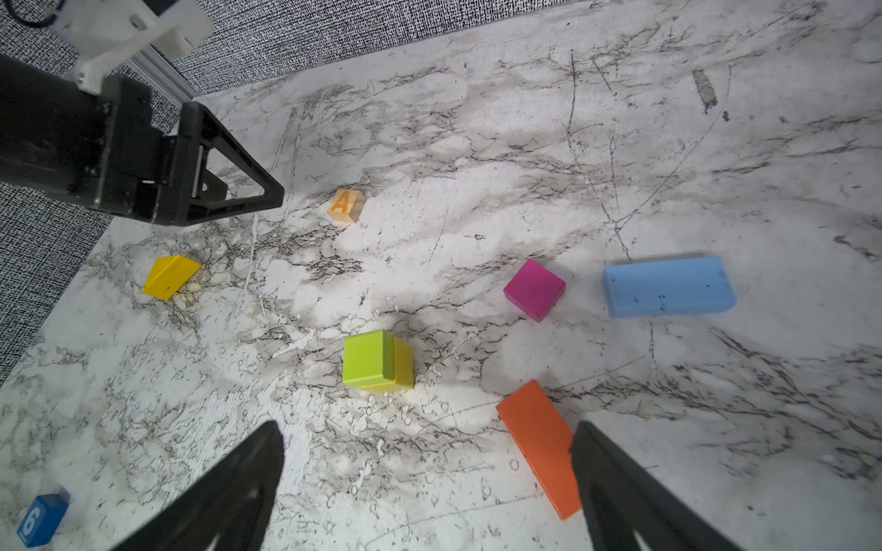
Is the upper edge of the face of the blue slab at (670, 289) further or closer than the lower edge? further
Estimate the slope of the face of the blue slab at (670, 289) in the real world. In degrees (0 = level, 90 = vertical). 0 deg
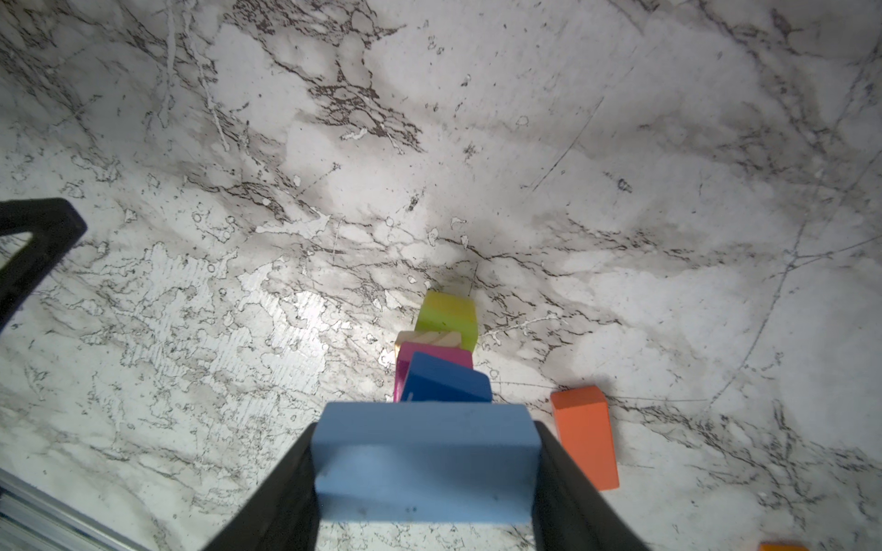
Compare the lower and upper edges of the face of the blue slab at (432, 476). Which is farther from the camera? lower
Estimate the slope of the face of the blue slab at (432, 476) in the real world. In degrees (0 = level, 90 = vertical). 8 deg
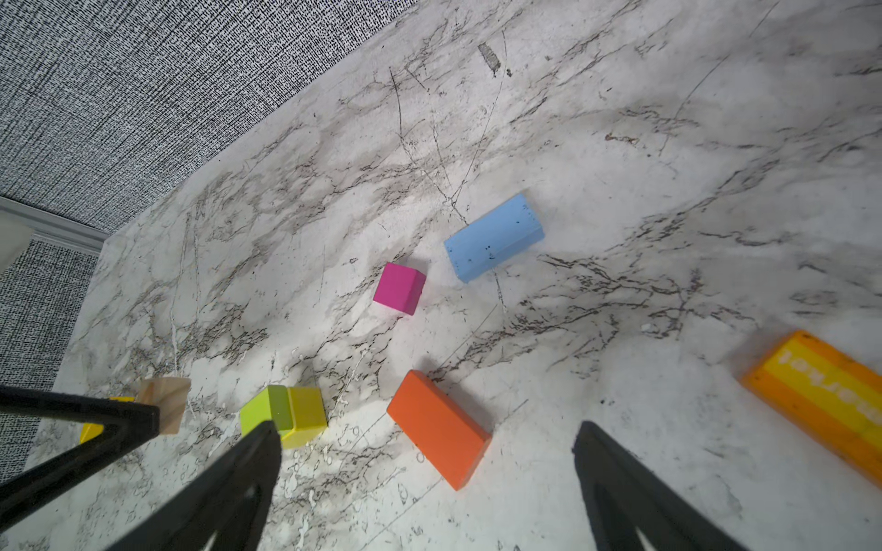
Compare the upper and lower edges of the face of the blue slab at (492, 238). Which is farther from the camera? upper
